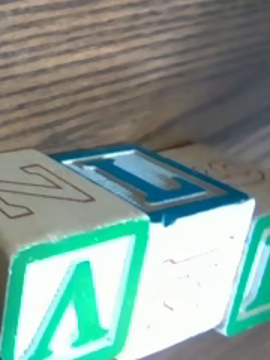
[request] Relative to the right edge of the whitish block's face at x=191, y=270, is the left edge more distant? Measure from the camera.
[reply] Nope
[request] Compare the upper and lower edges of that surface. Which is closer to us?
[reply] The upper edge
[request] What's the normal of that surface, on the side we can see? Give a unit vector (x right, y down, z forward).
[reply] (0.74, 0.37, -0.56)
